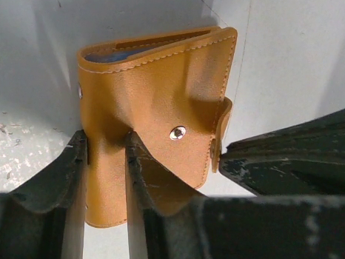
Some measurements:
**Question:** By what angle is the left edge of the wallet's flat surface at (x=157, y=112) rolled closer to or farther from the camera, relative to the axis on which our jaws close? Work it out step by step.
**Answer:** Normal (right, down, forward): [0.56, 0.59, -0.58]
Line between the fingertips: [0.98, -0.01, 0.18]
Result: closer to the camera by 26°

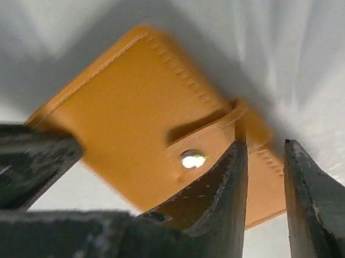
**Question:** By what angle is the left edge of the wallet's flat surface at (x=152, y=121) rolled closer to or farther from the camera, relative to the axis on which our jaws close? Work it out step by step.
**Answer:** Normal (right, down, forward): [-0.24, 0.62, -0.75]
Line between the fingertips: [0.97, 0.01, -0.24]
Result: farther from the camera by 3°

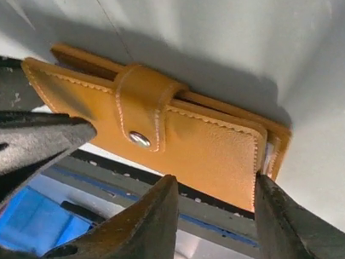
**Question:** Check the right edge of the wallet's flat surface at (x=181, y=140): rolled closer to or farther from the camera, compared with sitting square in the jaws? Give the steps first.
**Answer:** Normal (right, down, forward): [-0.44, 0.79, -0.43]
Line between the fingertips: [0.99, 0.00, -0.12]
Result: closer to the camera

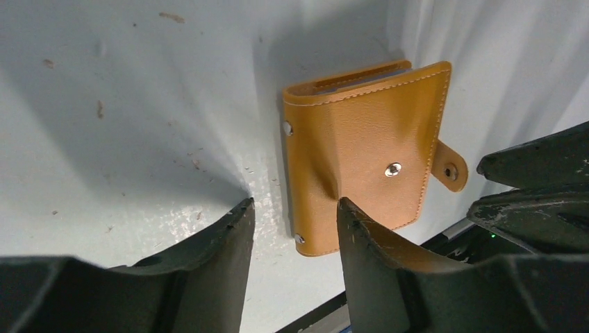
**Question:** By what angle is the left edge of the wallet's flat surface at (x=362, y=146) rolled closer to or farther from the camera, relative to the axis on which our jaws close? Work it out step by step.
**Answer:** Normal (right, down, forward): [0.31, 0.57, -0.76]
Line between the fingertips: [1.00, -0.01, -0.01]
Result: closer to the camera by 18°

